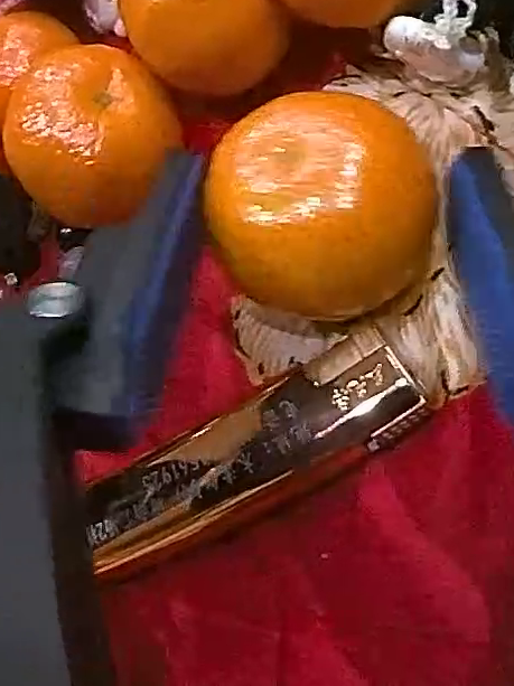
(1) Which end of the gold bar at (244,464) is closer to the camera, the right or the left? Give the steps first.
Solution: Ends: right (404,366); left (77,546)
Axis, left to right (right, down, forward): [0.80, -0.54, -0.24]
Result: the right end
